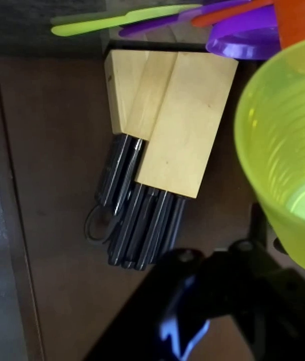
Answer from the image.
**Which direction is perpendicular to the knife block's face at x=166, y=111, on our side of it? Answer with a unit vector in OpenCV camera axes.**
[0.15, 0.09, -0.99]

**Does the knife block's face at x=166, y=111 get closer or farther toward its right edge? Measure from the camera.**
Farther.

